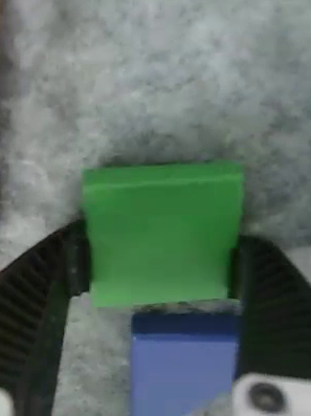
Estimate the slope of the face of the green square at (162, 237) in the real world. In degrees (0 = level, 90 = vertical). 4 degrees
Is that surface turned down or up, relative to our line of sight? down
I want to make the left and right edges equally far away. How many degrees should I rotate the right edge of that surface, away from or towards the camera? turn it towards the camera by 6 degrees
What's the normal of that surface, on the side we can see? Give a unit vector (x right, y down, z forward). [0.07, 0.58, -0.81]
